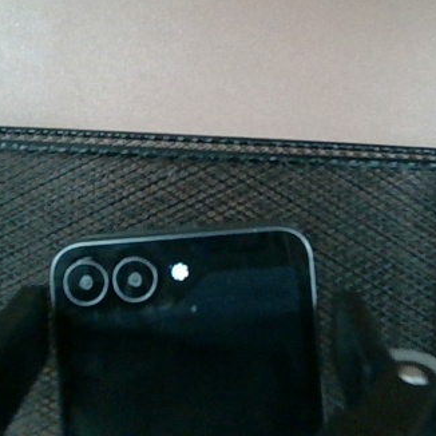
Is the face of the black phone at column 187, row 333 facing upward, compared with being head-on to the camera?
No.
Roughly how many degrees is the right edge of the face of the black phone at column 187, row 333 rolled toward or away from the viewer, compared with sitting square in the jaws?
Away by 5 degrees.
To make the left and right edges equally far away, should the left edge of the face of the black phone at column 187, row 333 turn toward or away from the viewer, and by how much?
Turn it away from the viewer by 1 degree.
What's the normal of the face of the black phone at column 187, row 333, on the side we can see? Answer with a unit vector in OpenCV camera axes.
(0.07, 0.08, -0.99)
